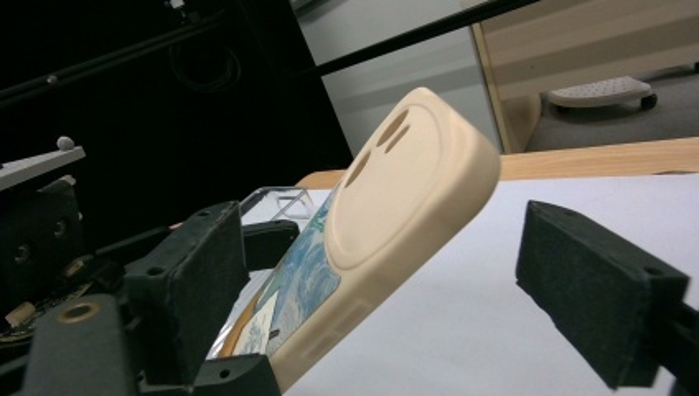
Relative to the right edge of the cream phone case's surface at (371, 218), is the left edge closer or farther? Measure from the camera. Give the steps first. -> Normal (right, down, forward): [-0.79, -0.53, -0.31]
Result: Farther
